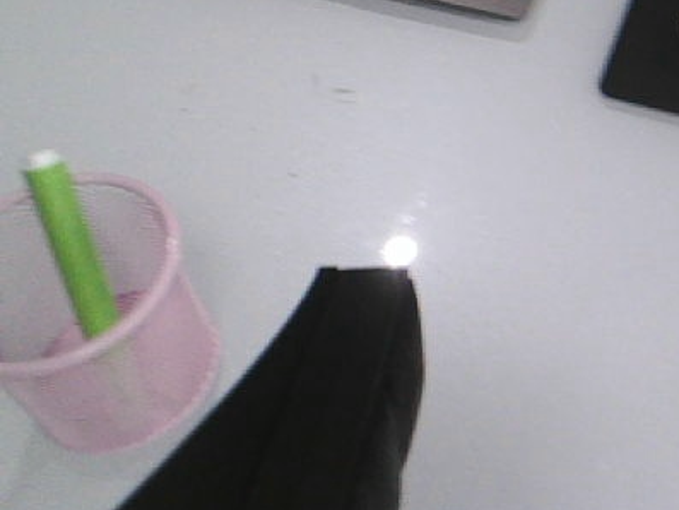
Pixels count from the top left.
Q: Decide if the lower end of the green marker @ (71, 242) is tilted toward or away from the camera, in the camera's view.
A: away
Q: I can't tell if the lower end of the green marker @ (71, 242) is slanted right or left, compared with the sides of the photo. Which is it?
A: right
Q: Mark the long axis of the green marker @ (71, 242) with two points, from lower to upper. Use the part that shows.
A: (103, 332) and (39, 152)
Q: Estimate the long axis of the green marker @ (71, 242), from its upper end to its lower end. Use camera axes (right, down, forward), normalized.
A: (0.13, 0.77, 0.63)
